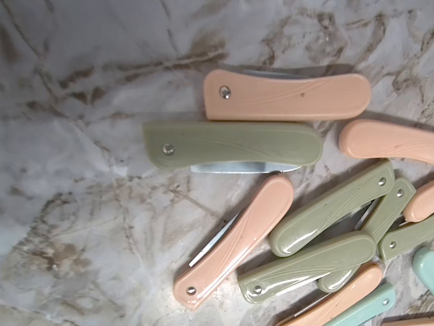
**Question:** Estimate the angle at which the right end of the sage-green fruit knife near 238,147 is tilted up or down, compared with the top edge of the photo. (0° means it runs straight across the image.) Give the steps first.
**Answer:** Ends: right 322,148; left 145,146
Result: 1 deg down

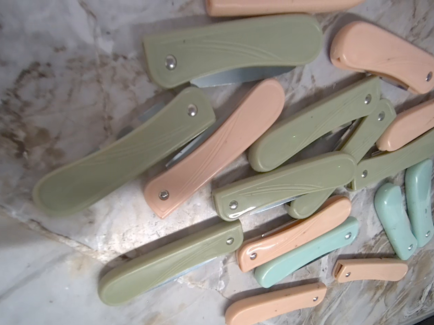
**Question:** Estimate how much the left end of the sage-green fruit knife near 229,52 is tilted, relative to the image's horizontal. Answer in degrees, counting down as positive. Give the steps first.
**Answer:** Ends: left 146,65; right 322,38
Result: 9

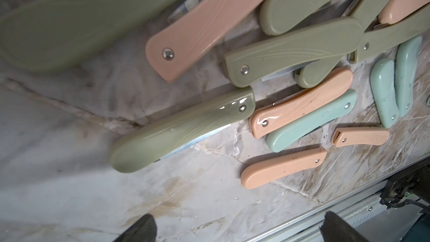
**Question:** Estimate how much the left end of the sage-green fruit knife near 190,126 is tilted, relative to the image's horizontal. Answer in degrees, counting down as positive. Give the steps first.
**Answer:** Ends: left 110,164; right 254,96
Result: 25

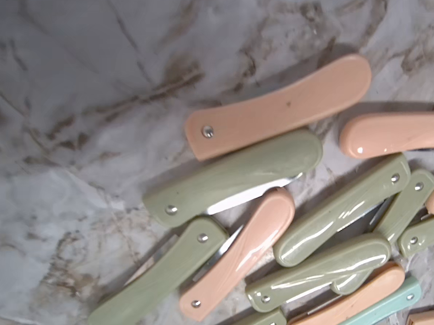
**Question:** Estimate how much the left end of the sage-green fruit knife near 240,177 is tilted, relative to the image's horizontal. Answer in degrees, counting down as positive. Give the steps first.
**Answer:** Ends: left 149,214; right 321,144
Result: 22

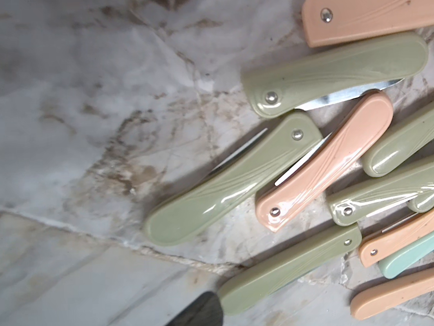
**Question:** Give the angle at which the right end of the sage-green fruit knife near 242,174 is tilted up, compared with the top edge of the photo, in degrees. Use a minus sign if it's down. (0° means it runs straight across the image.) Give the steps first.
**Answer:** Ends: right 314,121; left 151,242
Result: 36

